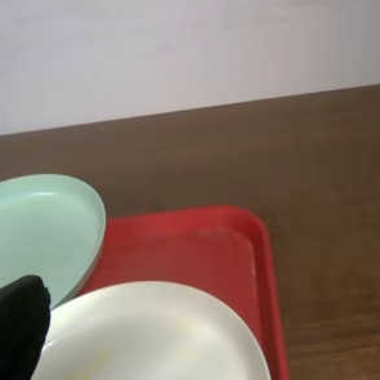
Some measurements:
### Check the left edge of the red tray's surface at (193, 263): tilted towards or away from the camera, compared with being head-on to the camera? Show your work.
Normal (right, down, forward): (-0.18, -0.81, -0.56)
Result: away from the camera

